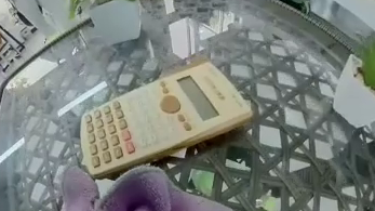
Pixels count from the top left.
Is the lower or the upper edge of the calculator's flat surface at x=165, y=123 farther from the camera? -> Upper
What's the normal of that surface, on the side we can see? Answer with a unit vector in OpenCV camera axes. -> x=-0.01, y=-0.62, z=-0.79
